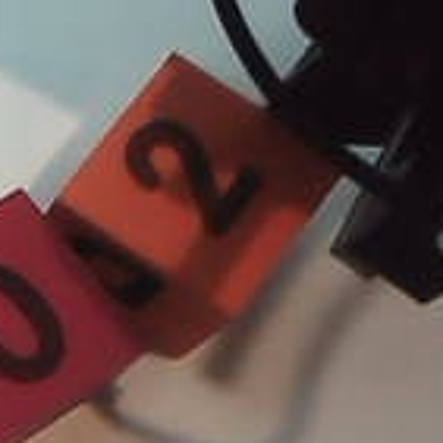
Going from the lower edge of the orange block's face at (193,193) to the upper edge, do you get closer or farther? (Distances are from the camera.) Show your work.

Normal (right, down, forward): [0.25, -0.30, -0.92]
Result: Farther.

